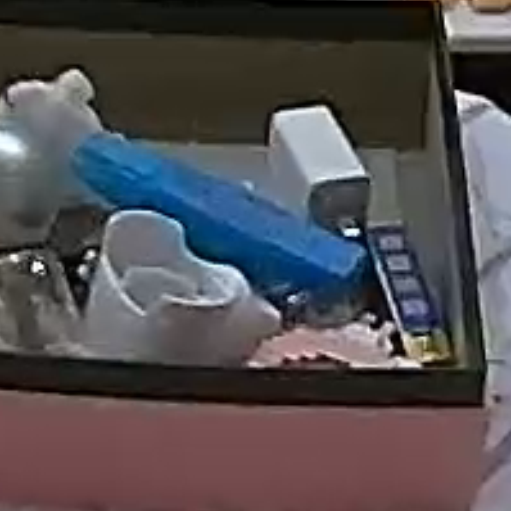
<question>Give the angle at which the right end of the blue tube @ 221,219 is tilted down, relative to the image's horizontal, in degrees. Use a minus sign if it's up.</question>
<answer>27</answer>
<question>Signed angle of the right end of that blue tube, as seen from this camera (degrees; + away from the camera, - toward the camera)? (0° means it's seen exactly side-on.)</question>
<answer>-7</answer>
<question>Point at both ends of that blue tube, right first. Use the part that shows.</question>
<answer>364,289 and 79,145</answer>
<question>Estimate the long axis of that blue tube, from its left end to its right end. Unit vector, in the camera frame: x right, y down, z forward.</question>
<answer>[0.88, 0.47, -0.09]</answer>
